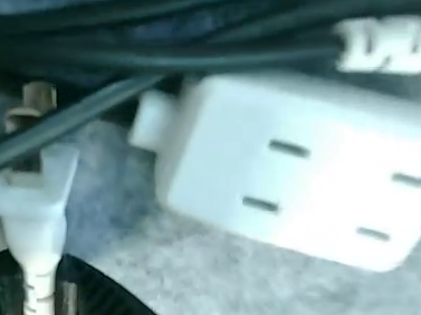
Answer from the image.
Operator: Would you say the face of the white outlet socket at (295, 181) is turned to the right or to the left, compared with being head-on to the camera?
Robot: Right.
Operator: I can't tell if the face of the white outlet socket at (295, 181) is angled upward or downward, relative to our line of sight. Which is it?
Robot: Down.
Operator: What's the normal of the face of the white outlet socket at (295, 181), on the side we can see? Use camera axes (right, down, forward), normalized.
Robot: [0.11, 0.41, -0.91]
